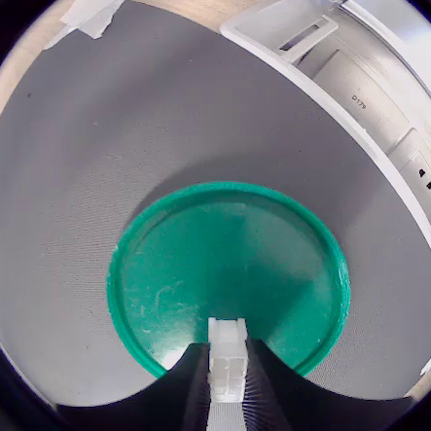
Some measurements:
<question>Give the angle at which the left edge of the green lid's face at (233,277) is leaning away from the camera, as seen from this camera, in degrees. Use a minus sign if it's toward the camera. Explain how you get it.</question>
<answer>Normal (right, down, forward): [-0.06, 0.03, -1.00]
Result: 0</answer>
